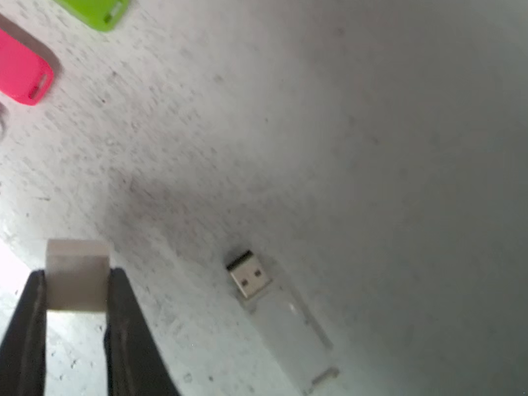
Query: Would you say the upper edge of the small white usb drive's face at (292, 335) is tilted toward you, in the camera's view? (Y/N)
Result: Y
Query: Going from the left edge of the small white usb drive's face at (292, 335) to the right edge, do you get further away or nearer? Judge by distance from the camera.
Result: Further away.
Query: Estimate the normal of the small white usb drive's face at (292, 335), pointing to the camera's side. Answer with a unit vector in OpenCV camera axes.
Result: [0.48, 0.27, -0.84]
